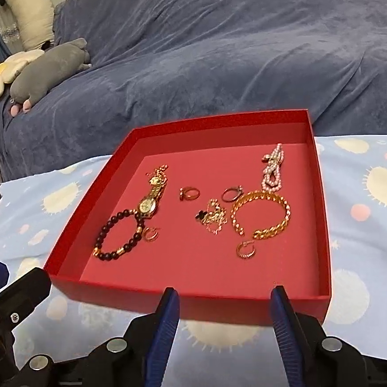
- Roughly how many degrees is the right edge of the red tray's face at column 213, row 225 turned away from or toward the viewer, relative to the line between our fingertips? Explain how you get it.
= Normal (right, down, forward): [-0.27, -0.72, -0.64]
Line between the fingertips: [0.99, 0.00, -0.11]
Result: toward the viewer by 12 degrees
